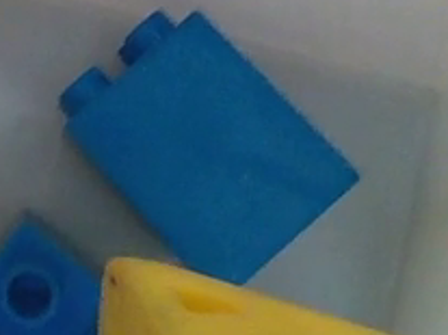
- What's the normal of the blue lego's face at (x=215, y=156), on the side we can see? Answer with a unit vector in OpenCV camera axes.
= [0.16, 0.00, -0.99]
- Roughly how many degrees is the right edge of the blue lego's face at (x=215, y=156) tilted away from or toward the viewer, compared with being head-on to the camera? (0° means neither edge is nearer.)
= away by 9 degrees
